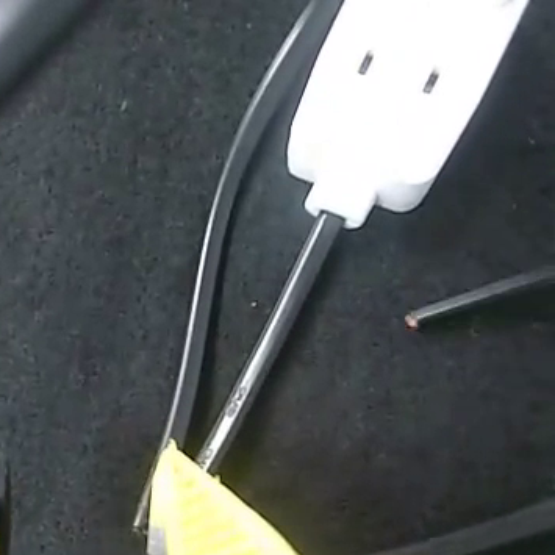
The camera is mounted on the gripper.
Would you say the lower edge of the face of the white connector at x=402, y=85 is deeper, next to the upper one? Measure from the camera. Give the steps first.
Normal (right, down, forward): [0.02, -0.12, -0.99]
Result: No.
